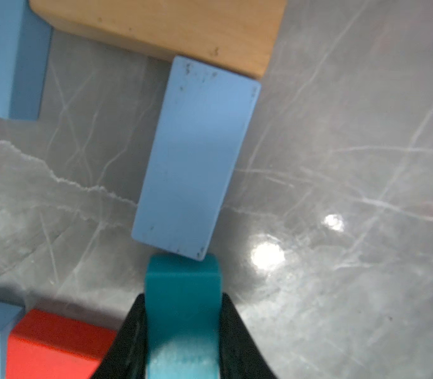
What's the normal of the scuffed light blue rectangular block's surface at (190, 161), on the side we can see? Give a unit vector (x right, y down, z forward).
(0.13, 0.23, -0.96)

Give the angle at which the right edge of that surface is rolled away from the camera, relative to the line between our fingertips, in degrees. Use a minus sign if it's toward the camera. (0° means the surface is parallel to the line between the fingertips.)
-4

